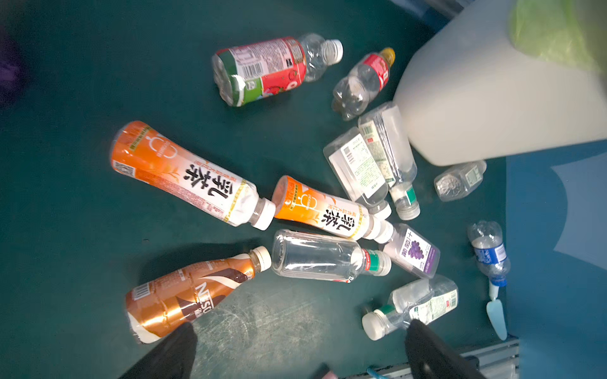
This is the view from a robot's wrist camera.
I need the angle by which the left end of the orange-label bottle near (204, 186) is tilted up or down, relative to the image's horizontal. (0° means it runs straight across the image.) 28 degrees up
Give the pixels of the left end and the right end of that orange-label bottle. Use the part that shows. (114, 139) and (270, 221)
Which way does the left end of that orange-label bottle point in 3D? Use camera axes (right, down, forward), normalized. [-0.82, -0.48, -0.32]
